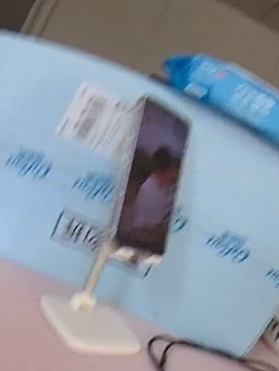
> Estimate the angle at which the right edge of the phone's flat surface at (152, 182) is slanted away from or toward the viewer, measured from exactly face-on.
47 deg away from the viewer
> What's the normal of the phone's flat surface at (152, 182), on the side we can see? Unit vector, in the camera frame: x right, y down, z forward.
[0.71, 0.01, -0.71]
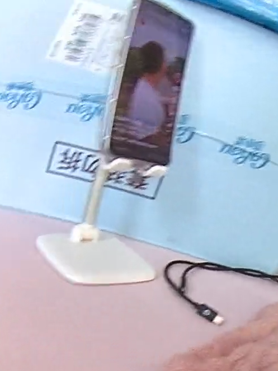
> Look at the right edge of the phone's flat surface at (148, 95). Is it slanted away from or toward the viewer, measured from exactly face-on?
Away from the viewer
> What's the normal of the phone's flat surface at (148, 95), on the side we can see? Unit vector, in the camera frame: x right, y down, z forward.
[0.66, -0.04, -0.75]
